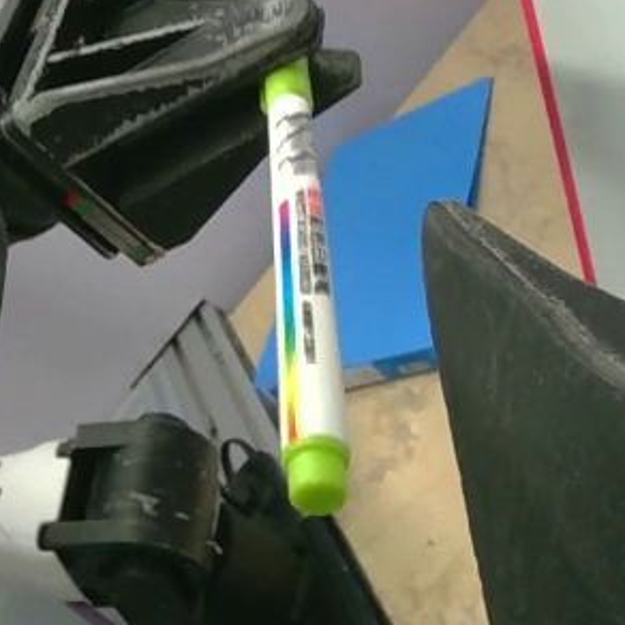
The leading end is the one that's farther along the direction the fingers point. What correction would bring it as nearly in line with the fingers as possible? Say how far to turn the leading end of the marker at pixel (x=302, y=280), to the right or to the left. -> turn it 1° left
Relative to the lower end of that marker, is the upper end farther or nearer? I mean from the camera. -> farther
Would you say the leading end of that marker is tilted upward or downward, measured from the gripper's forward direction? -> down
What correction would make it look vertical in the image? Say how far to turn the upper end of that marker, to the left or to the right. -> turn it 4° right
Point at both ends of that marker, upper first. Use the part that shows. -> (x=285, y=62) and (x=320, y=515)
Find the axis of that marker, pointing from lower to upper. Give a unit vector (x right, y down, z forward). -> (-0.06, -0.72, 0.69)
